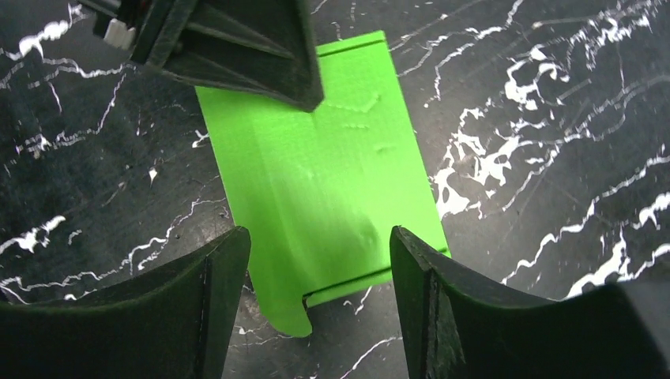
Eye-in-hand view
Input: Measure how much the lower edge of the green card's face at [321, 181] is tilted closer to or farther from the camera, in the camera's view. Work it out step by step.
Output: Normal (right, down, forward): (0.07, -0.05, -1.00)
Result: Closer by 4°.
